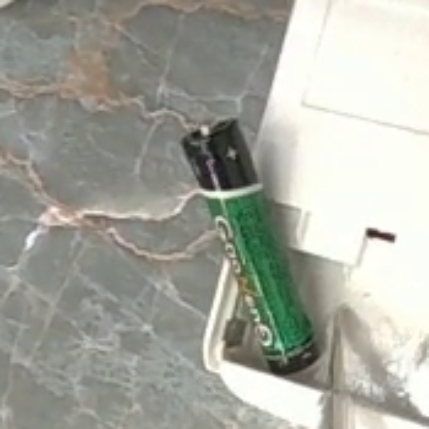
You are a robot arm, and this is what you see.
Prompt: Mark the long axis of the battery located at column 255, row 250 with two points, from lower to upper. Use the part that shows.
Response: column 300, row 370 and column 207, row 123

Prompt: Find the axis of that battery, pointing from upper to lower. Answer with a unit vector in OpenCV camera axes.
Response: [0.36, 0.93, 0.13]

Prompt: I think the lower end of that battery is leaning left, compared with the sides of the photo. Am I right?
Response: Nope.

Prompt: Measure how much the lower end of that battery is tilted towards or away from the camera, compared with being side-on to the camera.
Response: 10 degrees away from the camera.

